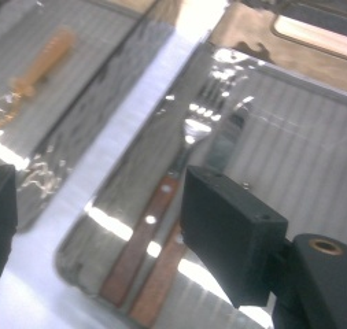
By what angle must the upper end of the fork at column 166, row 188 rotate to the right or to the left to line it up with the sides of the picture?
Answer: Turn it 27 degrees left.
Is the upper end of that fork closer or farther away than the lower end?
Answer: Farther away.
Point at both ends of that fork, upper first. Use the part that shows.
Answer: column 227, row 69 and column 108, row 301
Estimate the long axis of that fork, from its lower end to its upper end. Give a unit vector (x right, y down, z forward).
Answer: (0.39, -0.79, 0.48)
